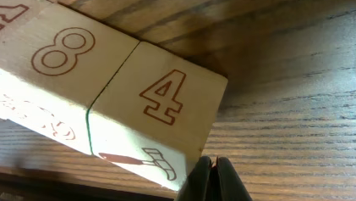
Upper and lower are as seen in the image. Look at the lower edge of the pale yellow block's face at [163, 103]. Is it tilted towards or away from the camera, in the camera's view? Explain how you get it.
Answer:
Normal (right, down, forward): x=0.13, y=-0.45, z=-0.89
Result: Towards the camera.
